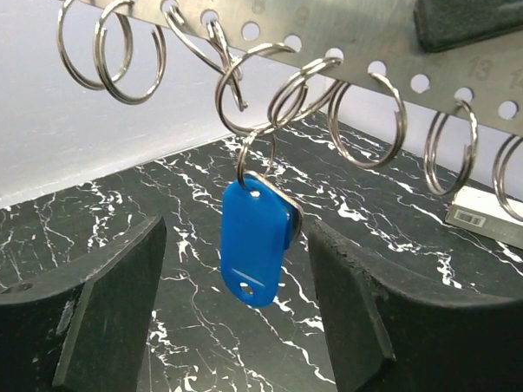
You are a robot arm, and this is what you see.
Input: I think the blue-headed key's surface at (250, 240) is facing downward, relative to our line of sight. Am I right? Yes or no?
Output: yes
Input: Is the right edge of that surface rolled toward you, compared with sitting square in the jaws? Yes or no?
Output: yes
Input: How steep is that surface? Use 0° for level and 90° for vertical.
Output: 81 degrees
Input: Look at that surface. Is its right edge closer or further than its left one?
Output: closer
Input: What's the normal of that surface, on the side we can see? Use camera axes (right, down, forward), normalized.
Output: (-0.45, 0.37, -0.81)
